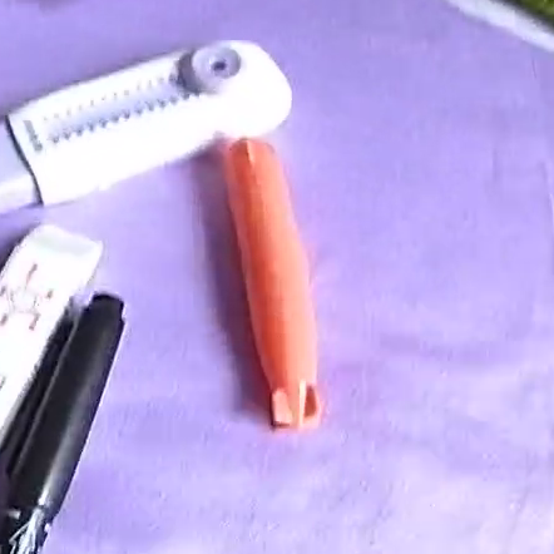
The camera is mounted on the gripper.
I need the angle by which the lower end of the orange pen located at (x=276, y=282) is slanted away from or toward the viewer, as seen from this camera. Toward by 24°.
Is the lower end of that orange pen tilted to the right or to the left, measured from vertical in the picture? Right.
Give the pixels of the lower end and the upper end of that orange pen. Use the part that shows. (x=296, y=428) and (x=248, y=138)
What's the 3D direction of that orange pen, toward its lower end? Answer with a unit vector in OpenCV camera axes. x=0.15, y=0.90, z=-0.40
